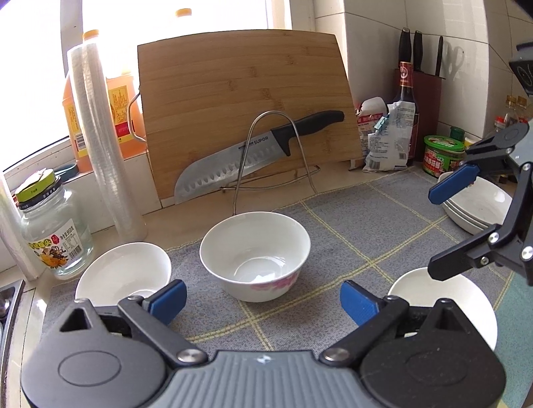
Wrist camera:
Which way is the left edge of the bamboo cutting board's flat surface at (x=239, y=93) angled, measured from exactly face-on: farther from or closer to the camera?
closer
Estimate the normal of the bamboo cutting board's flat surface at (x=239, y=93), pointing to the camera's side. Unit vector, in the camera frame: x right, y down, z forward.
(0.31, 0.10, -0.95)
